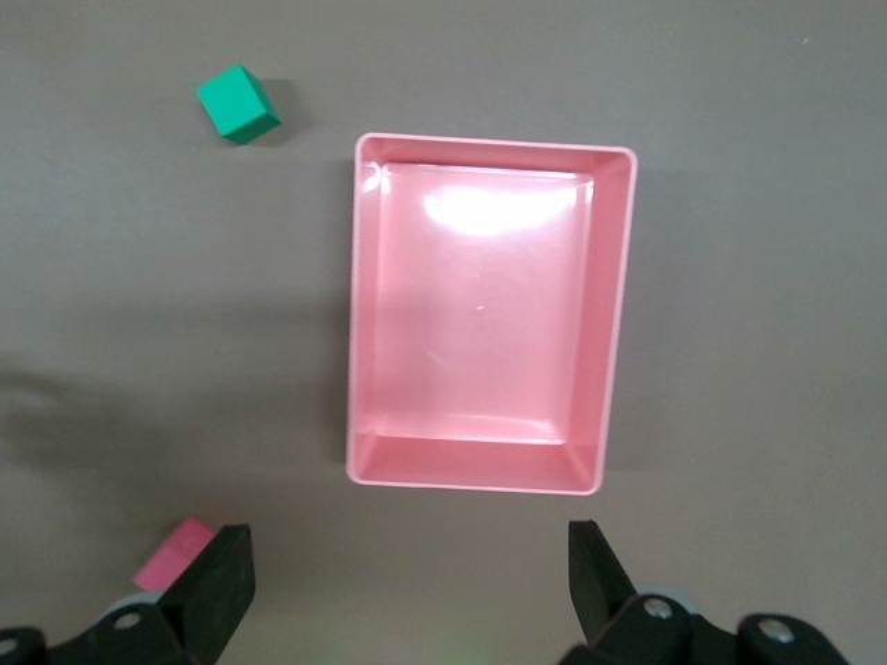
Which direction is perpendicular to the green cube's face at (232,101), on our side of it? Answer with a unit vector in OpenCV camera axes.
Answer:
x=-0.02, y=0.20, z=-0.98
